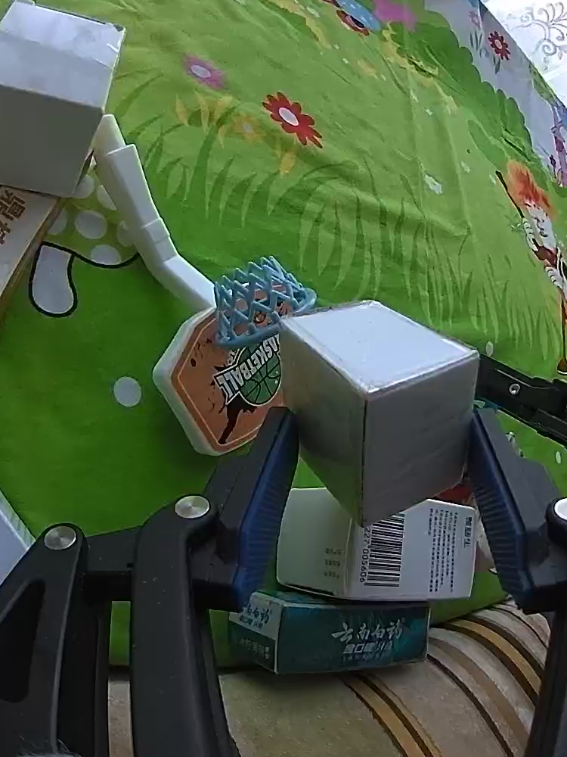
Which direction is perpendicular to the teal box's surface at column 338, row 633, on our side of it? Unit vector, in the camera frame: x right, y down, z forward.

[0.51, -0.08, -0.85]

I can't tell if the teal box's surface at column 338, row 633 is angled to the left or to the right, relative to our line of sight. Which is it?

to the right

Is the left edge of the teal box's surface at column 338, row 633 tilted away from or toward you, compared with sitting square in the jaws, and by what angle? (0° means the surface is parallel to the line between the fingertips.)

toward me by 41 degrees

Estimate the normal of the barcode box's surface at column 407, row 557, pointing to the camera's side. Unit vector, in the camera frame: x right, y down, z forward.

[0.57, -0.20, -0.80]

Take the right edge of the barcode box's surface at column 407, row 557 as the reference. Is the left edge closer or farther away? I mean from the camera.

closer

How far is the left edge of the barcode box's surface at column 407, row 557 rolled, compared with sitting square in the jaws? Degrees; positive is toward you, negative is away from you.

45

